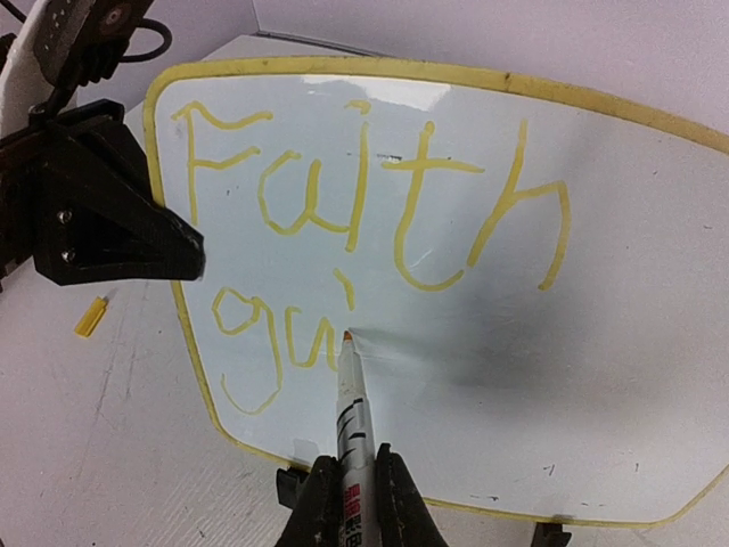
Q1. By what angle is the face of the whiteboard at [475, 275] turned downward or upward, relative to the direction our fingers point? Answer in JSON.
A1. {"direction": "down", "degrees": 4}

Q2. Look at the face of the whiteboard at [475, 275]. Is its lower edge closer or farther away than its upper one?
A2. farther away

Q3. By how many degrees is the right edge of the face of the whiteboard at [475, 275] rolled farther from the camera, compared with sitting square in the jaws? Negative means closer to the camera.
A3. -16

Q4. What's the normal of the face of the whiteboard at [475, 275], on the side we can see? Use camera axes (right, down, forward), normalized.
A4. (-0.26, 0.48, -0.84)

